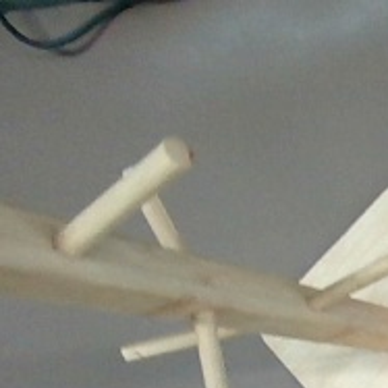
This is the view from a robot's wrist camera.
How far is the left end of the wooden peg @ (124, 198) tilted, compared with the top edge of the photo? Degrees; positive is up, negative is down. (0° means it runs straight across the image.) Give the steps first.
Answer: Ends: left (60, 250); right (186, 146)
Result: -40
